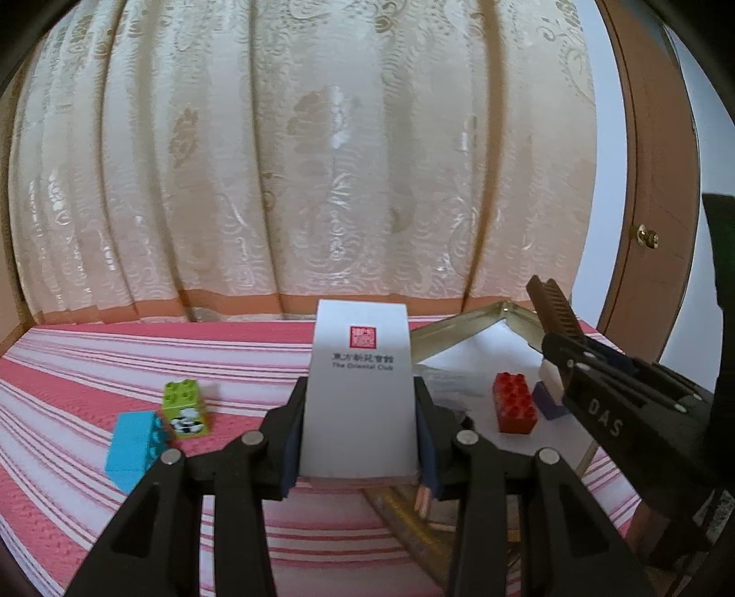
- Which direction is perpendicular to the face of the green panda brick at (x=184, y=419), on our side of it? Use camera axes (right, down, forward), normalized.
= x=0.43, y=0.36, z=-0.83
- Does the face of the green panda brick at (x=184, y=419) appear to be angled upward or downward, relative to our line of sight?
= Down.
